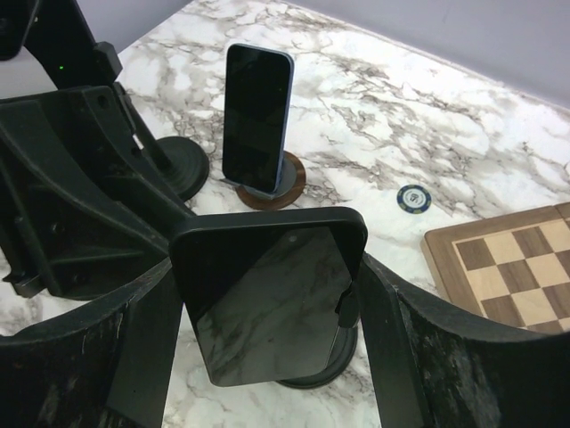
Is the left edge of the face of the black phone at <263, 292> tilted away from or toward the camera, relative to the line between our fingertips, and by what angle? 6° toward the camera
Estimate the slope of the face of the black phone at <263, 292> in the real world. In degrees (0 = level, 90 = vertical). 73°
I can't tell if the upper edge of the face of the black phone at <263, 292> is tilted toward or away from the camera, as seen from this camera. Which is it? toward the camera
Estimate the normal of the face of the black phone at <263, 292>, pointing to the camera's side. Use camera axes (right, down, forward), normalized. (0.11, 0.68, -0.73)
